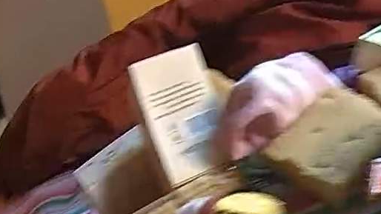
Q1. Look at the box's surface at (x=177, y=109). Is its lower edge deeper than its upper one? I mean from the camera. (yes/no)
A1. No

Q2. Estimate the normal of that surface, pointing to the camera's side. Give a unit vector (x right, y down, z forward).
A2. [0.10, -0.36, -0.93]

